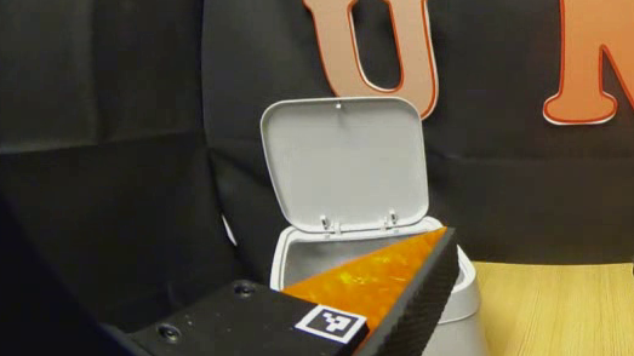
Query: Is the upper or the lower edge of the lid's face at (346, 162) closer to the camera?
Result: Upper.
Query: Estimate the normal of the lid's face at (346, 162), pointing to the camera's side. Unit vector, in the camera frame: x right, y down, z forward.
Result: [0.01, 0.43, -0.90]
